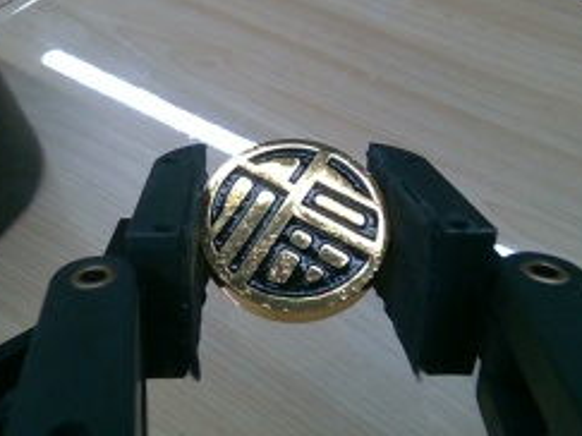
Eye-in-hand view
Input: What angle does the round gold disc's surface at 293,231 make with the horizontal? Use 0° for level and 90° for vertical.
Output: 7 deg
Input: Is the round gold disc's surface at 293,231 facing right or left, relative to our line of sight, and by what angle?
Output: right by 1 deg
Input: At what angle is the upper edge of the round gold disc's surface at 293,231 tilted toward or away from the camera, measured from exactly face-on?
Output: away by 20 deg
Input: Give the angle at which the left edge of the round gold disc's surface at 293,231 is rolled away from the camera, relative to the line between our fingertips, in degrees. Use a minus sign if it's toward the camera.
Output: 5
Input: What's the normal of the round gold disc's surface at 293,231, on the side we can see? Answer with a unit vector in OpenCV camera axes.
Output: (0.00, -0.36, -0.93)
